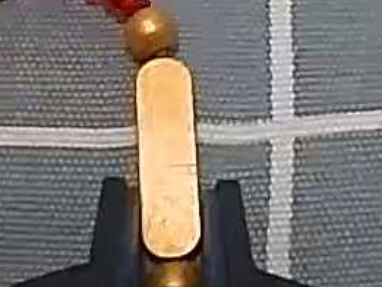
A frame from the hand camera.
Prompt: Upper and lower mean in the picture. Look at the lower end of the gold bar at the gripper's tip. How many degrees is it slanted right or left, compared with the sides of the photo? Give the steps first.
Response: Ends: lower (172, 259); upper (163, 57)
Result: 3 deg right

